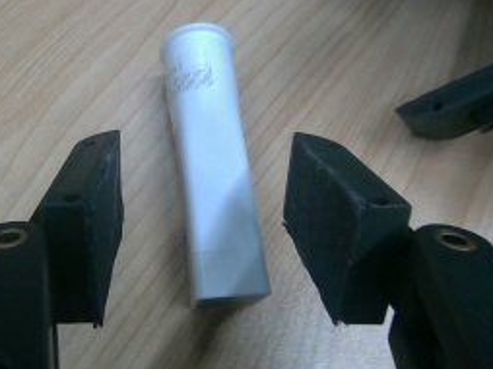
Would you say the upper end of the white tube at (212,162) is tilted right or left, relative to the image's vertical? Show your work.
Ends: upper (190,24); lower (234,304)
Result: left
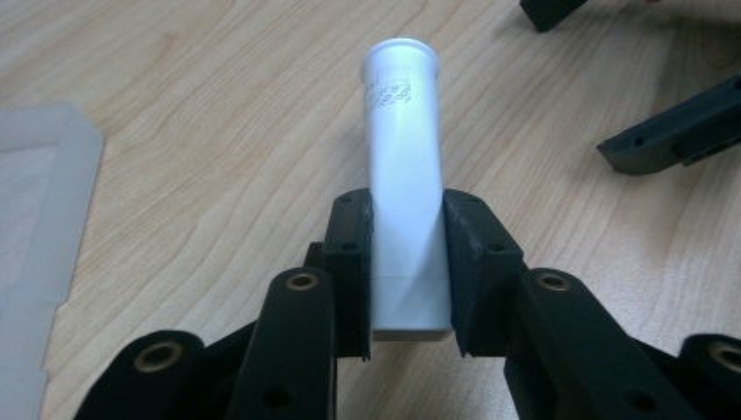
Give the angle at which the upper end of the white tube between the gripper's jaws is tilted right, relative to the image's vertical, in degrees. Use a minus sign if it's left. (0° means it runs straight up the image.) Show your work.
Ends: upper (397,38); lower (413,340)
Result: -3
